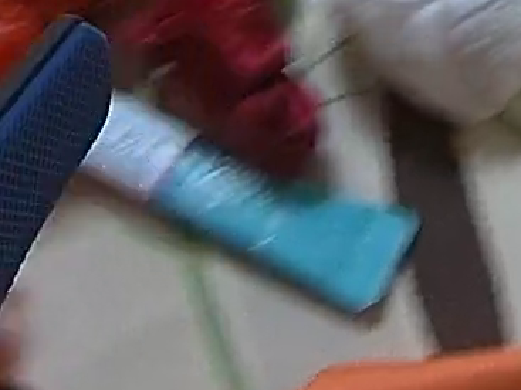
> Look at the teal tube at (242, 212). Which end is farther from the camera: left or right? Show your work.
Ends: left (92, 132); right (397, 281)
Axis, right to left (right, down, forward): [-0.88, -0.43, 0.20]
Result: the left end
